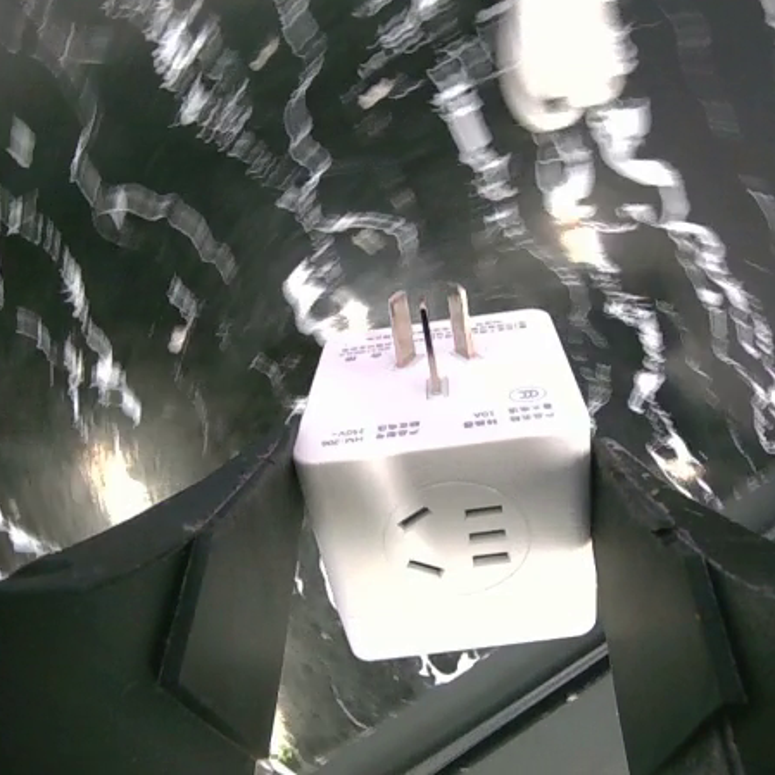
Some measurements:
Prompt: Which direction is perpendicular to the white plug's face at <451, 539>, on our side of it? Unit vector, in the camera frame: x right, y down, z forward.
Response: (-0.07, 0.46, -0.89)

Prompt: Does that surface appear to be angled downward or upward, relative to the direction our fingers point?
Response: up

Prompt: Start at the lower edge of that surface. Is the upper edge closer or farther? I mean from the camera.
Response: closer

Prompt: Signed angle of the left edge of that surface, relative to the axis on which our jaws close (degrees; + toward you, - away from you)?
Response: 2

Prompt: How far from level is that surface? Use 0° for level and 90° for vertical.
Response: 27°

